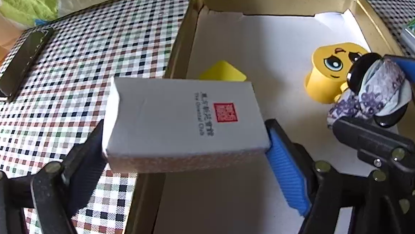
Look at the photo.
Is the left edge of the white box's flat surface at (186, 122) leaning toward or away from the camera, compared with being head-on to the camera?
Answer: Toward.
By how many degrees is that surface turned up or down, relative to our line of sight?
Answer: Up by 25°.
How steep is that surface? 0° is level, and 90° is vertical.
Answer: 22°.
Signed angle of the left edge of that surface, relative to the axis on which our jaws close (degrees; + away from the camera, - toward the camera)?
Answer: -10
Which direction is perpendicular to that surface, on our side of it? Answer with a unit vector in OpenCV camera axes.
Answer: (0.26, -0.44, -0.86)
